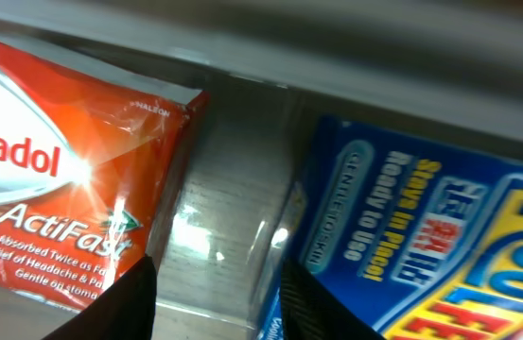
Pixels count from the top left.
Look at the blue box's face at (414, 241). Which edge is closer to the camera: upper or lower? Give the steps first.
Normal (right, down, forward): [0.07, 0.31, -0.95]
Result: Upper
